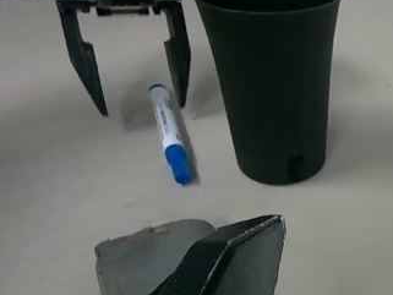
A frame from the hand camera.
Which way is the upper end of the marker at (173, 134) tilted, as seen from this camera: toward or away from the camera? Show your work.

Ends: upper (158, 83); lower (188, 184)
Axis, lower to upper (right, down, forward): x=-0.17, y=-0.53, z=0.83
Result: Away from the camera

